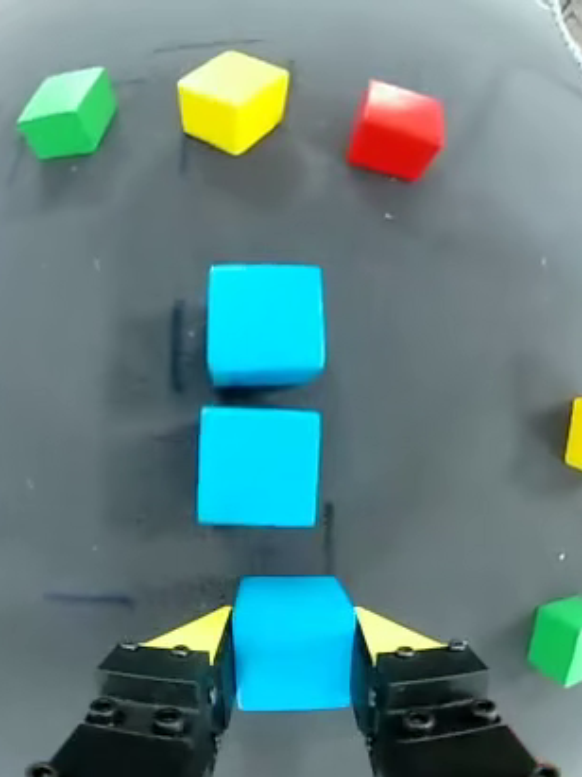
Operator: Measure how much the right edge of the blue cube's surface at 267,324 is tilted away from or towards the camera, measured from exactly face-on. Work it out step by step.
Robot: Normal (right, down, forward): (0.11, -0.13, -0.98)
Result: Away by 3 degrees.
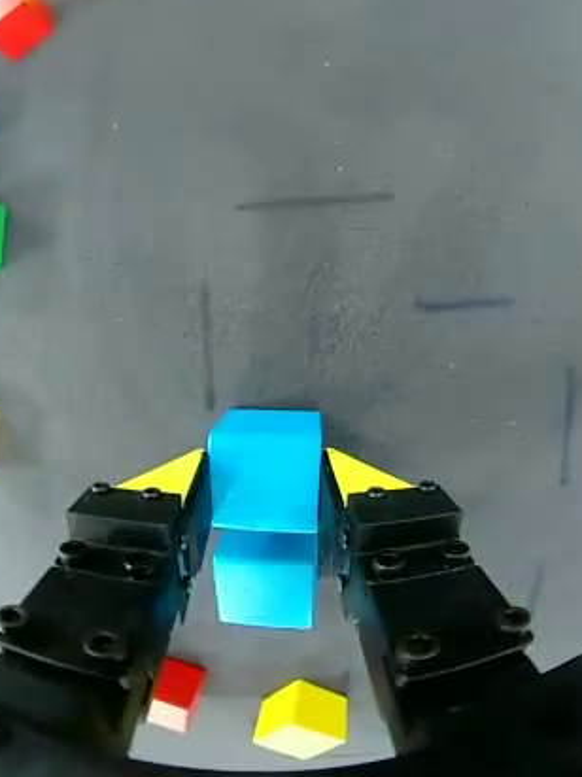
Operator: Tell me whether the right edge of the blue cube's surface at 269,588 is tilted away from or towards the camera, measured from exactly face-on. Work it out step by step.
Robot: Normal (right, down, forward): (-0.10, 0.15, -0.98)
Result: Towards.
